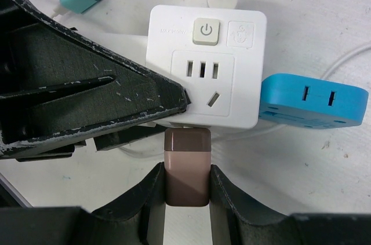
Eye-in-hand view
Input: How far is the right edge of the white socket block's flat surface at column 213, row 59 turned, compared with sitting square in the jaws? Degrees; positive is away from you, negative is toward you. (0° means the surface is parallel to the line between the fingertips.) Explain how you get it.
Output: Normal (right, down, forward): (-0.04, -0.06, -1.00)
Line between the fingertips: (1.00, 0.00, -0.02)
Result: -1
